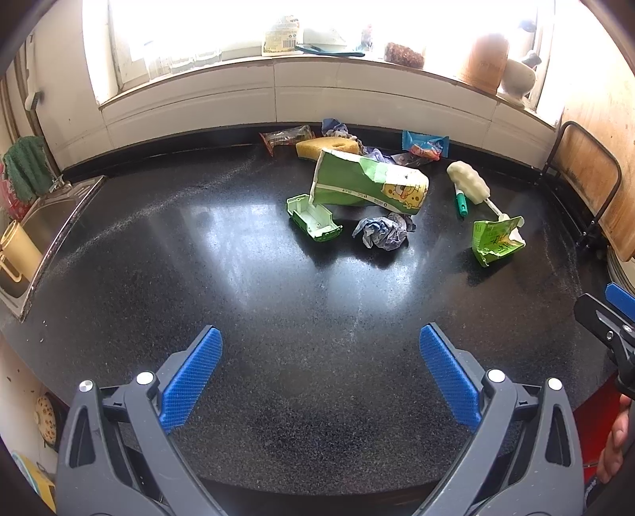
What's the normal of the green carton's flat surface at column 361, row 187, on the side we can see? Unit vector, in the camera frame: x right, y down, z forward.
[-0.14, 0.50, -0.86]
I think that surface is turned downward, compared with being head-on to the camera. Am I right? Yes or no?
Yes
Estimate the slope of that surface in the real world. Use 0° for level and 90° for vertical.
68°
